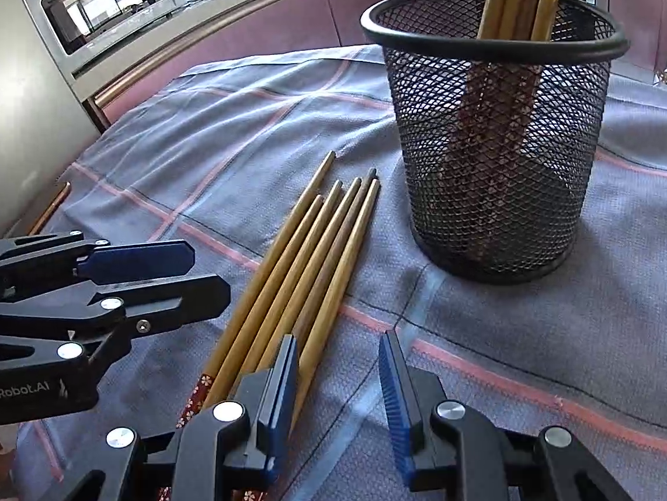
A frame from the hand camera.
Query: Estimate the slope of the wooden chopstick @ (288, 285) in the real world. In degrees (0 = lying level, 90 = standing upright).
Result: 3°
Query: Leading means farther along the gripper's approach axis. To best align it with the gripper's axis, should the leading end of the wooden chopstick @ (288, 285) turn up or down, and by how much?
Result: turn it 39° down
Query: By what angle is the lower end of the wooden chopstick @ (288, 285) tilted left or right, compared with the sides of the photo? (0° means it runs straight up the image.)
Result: 27° left
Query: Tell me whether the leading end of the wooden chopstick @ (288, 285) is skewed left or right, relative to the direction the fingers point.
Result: right
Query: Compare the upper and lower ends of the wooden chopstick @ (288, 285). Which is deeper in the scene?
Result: upper
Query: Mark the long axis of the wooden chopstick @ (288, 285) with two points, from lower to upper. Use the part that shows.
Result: (237, 387) and (342, 183)
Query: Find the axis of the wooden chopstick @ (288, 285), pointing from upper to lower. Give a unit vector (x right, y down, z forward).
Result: [-0.35, 0.75, -0.56]
